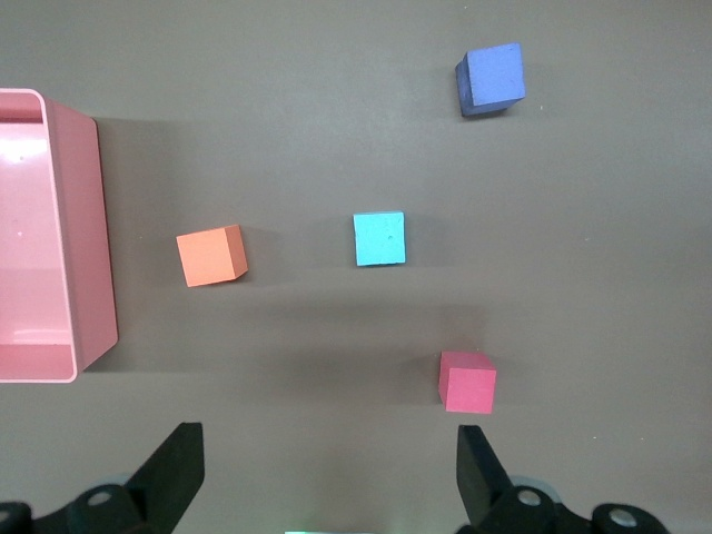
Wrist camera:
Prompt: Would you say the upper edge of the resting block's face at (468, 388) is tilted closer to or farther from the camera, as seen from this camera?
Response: Closer

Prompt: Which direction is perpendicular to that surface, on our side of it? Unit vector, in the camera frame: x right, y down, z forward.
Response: (-0.07, 0.19, -0.98)

